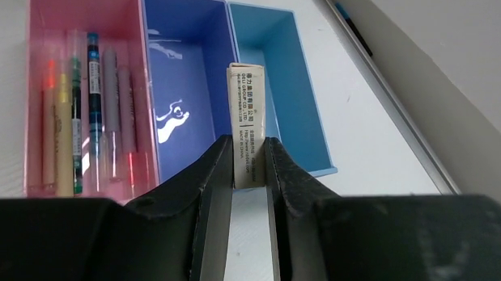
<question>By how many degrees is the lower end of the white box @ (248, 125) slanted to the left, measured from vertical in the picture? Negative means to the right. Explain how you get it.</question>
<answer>Ends: lower (247, 188); upper (248, 63)
Result: 0</answer>
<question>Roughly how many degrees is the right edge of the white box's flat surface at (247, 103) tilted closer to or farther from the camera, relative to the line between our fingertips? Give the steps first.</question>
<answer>Normal (right, down, forward): x=0.16, y=0.13, z=-0.98
Line between the fingertips: x=1.00, y=-0.01, z=-0.04
Result: farther by 11 degrees</answer>
